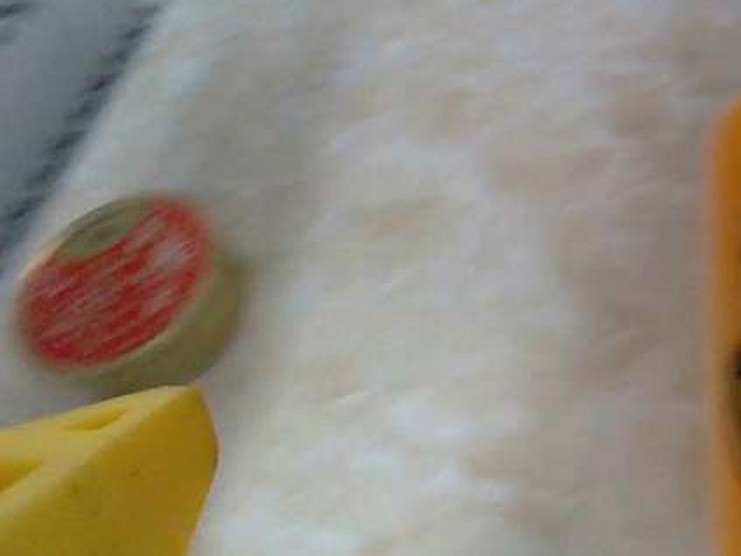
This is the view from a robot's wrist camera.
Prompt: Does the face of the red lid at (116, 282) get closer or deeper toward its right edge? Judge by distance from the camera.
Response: Closer

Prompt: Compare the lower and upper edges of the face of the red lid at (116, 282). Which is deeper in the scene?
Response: Upper

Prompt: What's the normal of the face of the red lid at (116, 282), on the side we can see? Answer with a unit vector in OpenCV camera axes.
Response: [-0.31, -0.47, -0.83]

